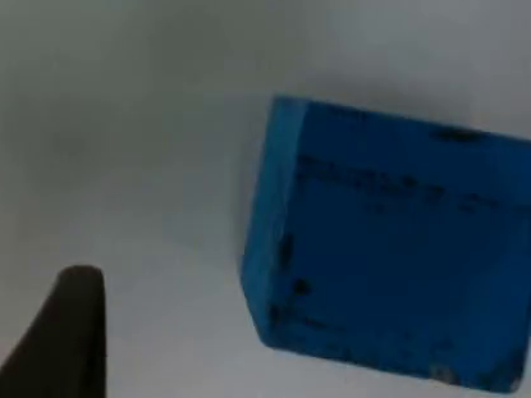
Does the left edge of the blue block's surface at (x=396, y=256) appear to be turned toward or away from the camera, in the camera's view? toward the camera
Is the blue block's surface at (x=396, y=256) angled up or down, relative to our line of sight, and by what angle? down by 10 deg
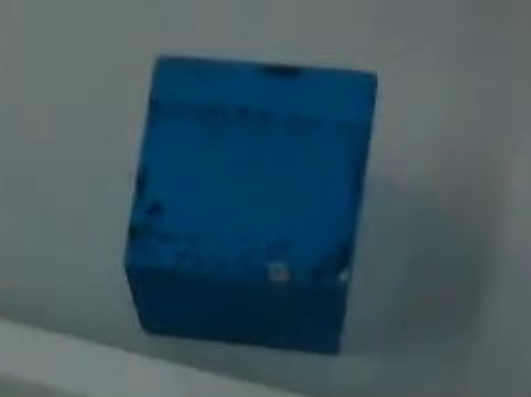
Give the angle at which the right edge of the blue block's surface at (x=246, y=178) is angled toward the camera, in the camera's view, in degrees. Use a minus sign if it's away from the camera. 5
